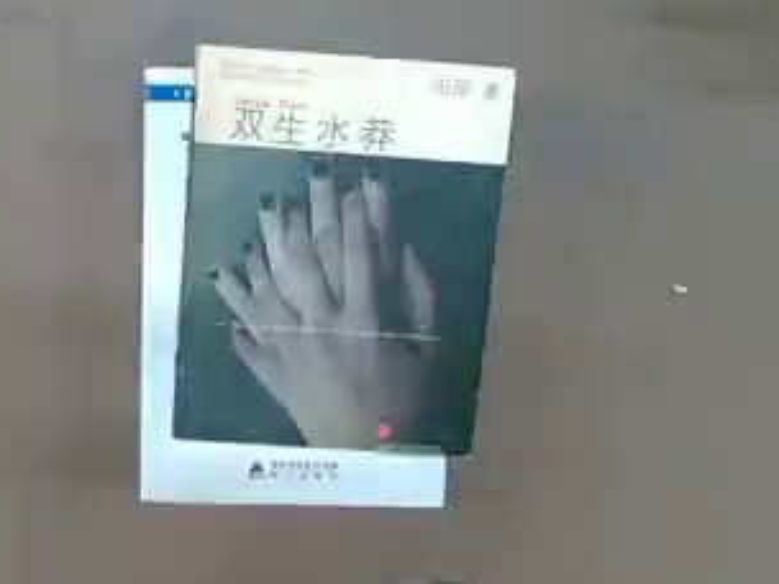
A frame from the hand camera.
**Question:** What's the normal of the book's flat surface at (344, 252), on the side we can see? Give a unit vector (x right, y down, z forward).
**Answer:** (0.17, 0.15, -0.97)

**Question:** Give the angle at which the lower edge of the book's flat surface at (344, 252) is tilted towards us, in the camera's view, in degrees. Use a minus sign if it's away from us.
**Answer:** -6

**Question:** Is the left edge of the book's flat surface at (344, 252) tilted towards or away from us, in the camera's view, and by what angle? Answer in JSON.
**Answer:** {"direction": "towards", "degrees": 8}

